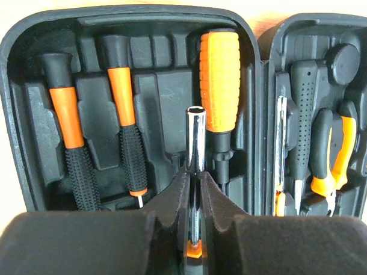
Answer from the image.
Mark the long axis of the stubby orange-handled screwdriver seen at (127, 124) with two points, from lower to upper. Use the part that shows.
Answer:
(141, 207) and (112, 35)
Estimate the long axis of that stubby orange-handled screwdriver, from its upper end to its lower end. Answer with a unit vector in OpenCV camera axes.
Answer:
[0.10, 0.96, 0.26]
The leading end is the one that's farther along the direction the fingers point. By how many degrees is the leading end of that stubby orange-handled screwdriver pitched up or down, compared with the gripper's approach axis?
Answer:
up by 58 degrees
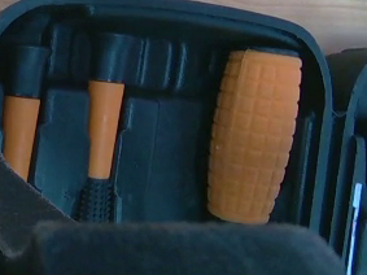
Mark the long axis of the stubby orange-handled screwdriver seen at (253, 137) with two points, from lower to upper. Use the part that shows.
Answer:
(237, 223) and (268, 51)
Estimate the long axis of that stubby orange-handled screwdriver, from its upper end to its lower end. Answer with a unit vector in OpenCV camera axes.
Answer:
[-0.17, 0.98, 0.13]
